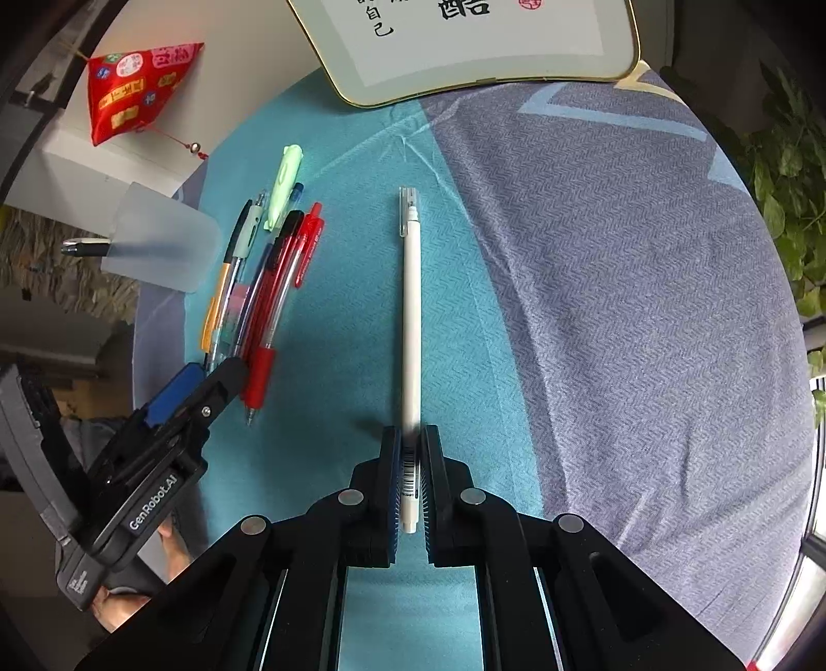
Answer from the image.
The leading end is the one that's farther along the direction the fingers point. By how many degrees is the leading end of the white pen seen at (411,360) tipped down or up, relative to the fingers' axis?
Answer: Up by 65 deg
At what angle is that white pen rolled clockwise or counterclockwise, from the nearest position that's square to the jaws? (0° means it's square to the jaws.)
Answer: 0 deg
